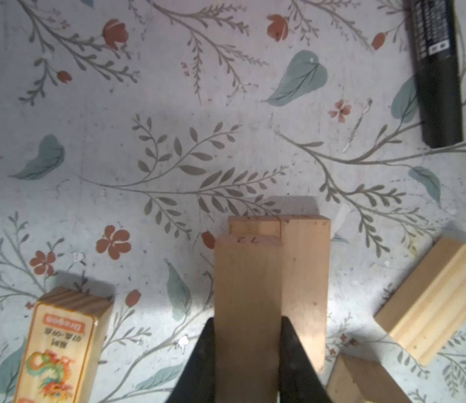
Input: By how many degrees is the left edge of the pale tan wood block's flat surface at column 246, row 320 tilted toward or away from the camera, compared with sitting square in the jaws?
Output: toward the camera by 1°
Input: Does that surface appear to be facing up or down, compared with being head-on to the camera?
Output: down
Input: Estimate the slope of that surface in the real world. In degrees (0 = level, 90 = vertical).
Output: 3°
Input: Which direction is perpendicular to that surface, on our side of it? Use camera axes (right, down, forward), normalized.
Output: (-0.03, 0.08, -1.00)
